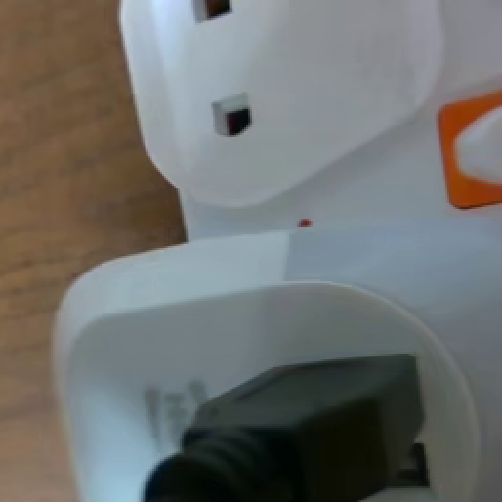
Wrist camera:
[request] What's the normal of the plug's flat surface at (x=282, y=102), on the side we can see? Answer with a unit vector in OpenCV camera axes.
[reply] [-0.26, 0.10, -0.96]
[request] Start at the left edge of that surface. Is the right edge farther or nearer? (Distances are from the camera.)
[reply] Nearer.
